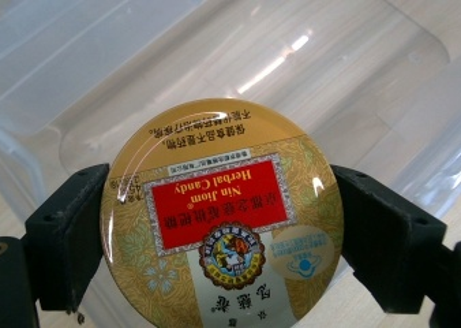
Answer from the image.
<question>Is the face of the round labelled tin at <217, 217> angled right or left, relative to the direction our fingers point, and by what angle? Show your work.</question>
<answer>Normal (right, down, forward): x=0.17, y=-0.14, z=-0.98
Fingers: x=-0.13, y=-0.30, z=0.95
Result: Right by 2 deg</answer>
